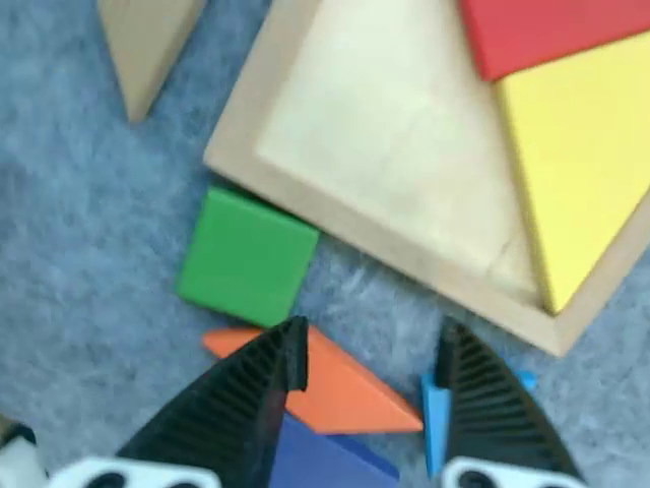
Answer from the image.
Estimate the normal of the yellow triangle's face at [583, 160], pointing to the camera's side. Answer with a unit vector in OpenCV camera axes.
x=-0.09, y=0.22, z=-0.97
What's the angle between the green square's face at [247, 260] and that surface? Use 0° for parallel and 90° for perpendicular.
1 degree.
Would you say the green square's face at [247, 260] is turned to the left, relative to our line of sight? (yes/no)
Yes.
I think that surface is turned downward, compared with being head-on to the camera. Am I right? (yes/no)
Yes.
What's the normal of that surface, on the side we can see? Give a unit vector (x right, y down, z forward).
x=-0.07, y=0.21, z=-0.98
